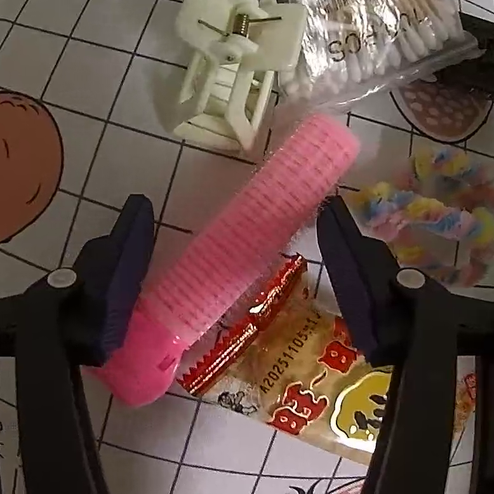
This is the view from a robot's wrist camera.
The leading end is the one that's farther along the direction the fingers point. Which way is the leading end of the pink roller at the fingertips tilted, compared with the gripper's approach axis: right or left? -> right
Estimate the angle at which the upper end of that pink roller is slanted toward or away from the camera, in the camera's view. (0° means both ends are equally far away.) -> away by 5°
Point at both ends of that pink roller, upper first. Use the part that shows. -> (340, 123) and (106, 386)
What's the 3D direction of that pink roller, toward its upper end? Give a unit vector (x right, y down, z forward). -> (0.64, -0.76, 0.13)
